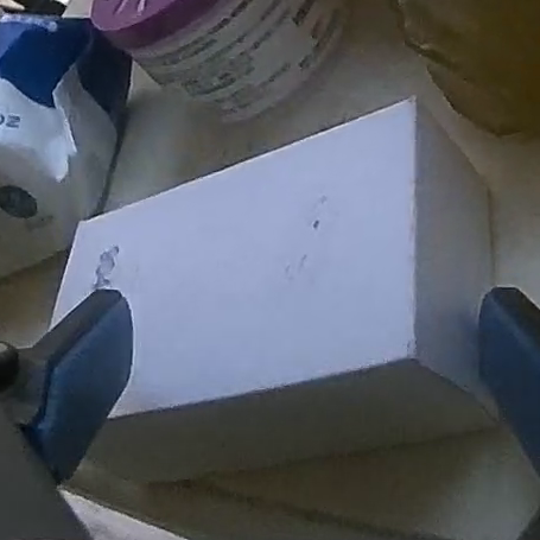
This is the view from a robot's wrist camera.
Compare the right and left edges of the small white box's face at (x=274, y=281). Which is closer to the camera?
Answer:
right
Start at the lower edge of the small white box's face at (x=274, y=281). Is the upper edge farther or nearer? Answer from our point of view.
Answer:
farther
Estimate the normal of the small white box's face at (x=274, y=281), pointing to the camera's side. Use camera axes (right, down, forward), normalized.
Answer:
x=-0.56, y=-0.47, z=-0.68
